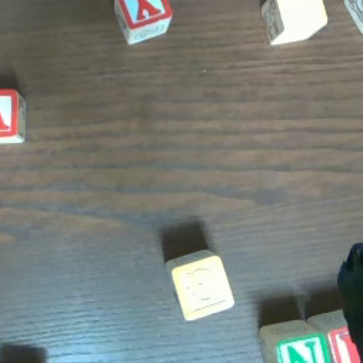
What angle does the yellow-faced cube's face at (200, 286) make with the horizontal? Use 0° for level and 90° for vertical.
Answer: 1 degree
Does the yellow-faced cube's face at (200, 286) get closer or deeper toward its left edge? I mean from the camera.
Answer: closer
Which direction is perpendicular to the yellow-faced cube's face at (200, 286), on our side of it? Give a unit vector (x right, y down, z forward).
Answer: [0.16, -0.02, -0.99]
